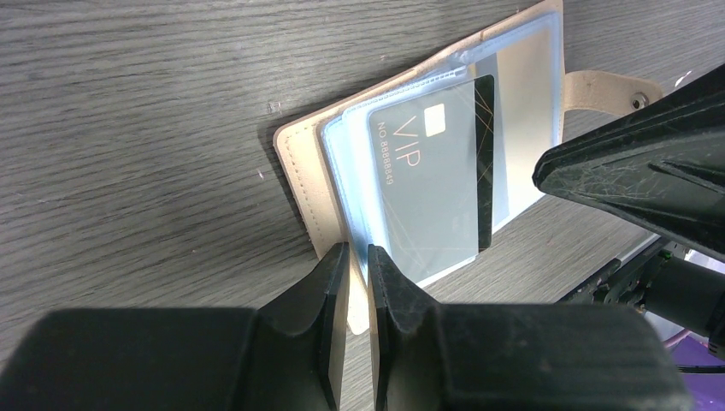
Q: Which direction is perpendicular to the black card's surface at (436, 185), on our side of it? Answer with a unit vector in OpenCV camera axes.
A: x=0.52, y=0.33, z=-0.79
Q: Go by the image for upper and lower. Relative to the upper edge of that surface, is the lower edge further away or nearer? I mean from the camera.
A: further away
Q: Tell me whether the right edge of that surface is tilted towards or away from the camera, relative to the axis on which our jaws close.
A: away
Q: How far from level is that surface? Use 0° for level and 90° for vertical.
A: 2 degrees
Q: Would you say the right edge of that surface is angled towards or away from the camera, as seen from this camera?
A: away
